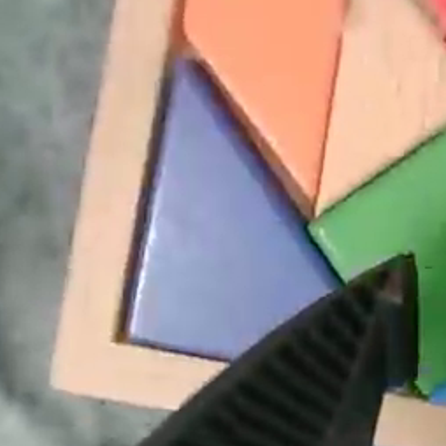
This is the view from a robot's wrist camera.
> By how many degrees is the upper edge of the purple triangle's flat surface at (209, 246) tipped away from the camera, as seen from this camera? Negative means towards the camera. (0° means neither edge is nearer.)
-9
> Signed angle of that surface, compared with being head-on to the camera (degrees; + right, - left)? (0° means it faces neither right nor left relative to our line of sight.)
-16
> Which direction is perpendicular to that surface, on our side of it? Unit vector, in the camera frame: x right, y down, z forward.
(-0.26, 0.12, -0.96)
